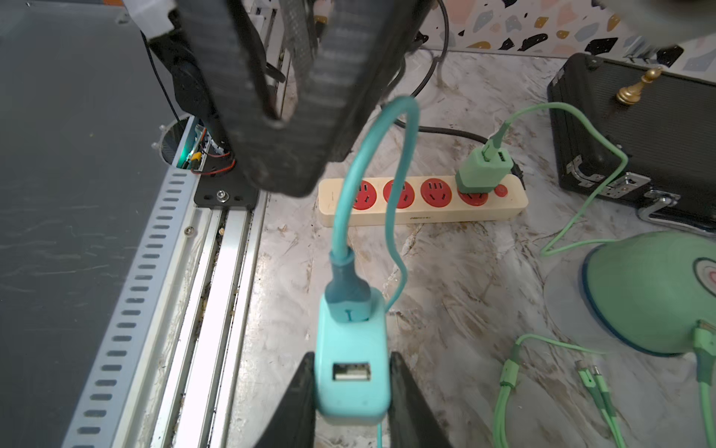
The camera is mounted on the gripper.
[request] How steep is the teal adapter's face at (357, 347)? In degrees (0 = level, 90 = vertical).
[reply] 10°
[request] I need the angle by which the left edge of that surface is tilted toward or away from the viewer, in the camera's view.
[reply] Toward the viewer by 2°
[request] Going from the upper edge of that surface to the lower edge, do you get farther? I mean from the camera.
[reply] No
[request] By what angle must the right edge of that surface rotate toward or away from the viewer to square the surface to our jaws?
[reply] Turn it toward the viewer by 1°
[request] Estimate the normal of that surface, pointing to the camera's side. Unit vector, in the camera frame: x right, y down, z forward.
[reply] [0.04, -0.59, -0.81]
